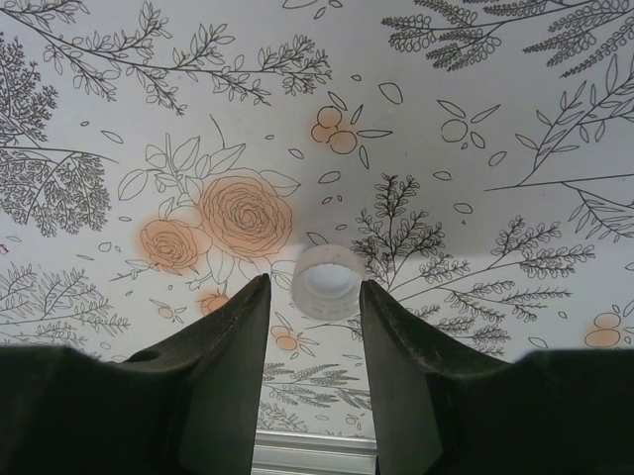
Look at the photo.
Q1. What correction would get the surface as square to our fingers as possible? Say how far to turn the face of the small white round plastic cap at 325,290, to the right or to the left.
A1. Turn it right by 2°

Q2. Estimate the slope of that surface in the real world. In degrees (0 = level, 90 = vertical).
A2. 7°

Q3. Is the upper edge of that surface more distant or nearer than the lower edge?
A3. Nearer

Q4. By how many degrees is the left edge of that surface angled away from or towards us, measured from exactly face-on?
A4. Away by 2°

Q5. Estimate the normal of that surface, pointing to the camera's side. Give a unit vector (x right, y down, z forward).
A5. (-0.05, 0.53, -0.85)

